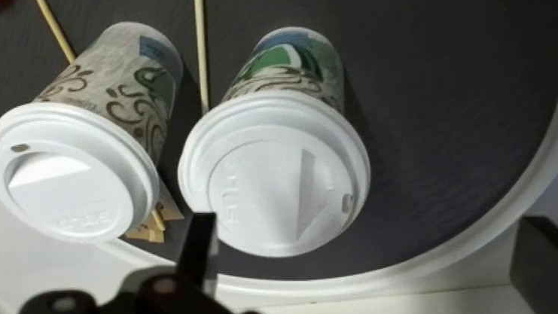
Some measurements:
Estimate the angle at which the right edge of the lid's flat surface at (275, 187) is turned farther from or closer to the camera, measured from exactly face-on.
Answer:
3° closer to the camera.
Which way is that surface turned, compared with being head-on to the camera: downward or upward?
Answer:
Downward.
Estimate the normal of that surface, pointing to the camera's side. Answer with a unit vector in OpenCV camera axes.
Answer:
[-0.04, 0.52, -0.86]
